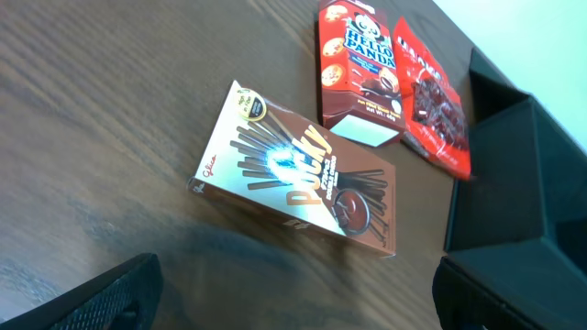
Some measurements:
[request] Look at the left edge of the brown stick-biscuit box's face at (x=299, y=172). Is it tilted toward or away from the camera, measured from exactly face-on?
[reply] toward the camera
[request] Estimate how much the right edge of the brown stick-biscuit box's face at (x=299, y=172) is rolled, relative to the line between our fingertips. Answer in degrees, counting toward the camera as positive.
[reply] -29
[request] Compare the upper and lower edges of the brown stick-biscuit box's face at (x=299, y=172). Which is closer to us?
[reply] the lower edge
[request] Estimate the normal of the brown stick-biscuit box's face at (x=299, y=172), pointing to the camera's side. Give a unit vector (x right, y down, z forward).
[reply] (0.49, -0.37, -0.79)
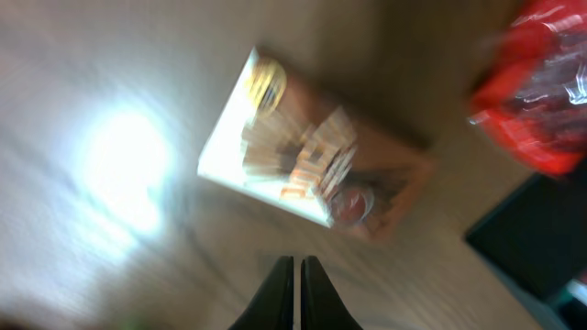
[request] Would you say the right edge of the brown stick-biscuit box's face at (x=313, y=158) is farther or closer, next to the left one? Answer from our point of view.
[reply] farther
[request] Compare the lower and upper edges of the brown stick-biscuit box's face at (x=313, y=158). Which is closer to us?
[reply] the upper edge
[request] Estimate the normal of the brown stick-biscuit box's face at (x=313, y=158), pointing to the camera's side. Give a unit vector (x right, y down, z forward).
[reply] (0.15, 0.31, -0.94)
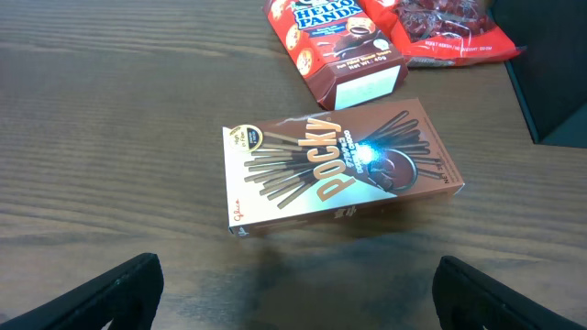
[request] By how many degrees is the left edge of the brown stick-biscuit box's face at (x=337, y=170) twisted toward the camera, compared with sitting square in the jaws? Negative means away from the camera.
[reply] -1
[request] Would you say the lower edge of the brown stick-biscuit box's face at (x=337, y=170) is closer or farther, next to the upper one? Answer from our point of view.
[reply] closer
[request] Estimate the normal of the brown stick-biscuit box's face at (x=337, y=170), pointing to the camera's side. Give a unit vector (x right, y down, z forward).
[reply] (-0.03, -0.52, -0.85)
